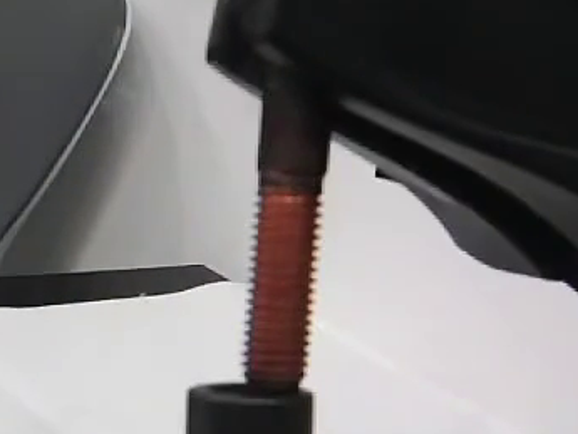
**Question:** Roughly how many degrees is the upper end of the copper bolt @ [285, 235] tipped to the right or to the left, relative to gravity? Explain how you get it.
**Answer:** Ends: upper [299, 71]; lower [273, 390]
Axis, lower to upper (right, down, forward): (0.08, -0.99, -0.09)
Up: (0.32, -0.93, -0.20)
Result: 15° to the left.

